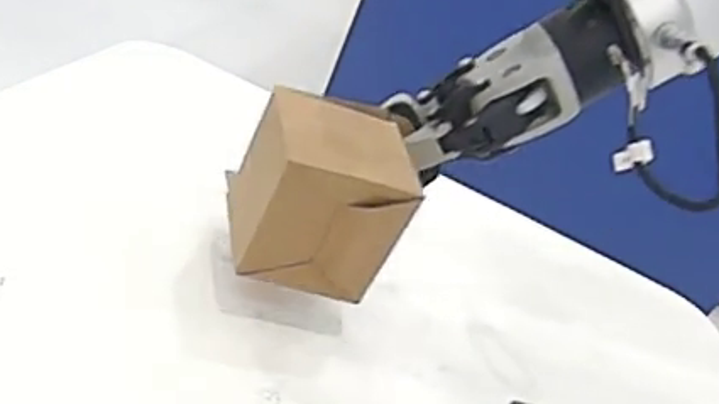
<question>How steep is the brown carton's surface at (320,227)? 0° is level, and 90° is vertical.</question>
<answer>86 deg.</answer>
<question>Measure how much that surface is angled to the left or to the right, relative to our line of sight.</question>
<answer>5 deg right.</answer>
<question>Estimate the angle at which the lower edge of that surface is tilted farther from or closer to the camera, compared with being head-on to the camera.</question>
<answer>34 deg farther.</answer>
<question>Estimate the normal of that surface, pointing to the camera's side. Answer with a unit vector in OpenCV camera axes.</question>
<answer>[0.10, 0.53, -0.84]</answer>
